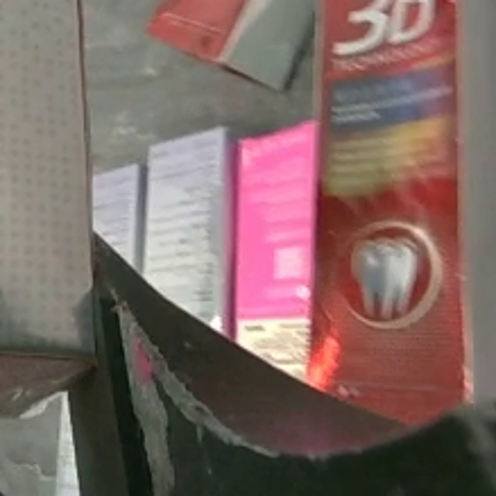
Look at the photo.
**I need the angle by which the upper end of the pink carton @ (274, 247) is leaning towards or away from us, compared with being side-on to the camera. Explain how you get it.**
Ends: upper (274, 123); lower (274, 375)
Axis, lower to upper (right, down, forward): [0.03, -0.97, 0.26]
Result: 15° away

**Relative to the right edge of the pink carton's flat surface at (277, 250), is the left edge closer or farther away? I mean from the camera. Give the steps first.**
Normal (right, down, forward): [-0.65, -0.21, -0.73]
Result: farther away

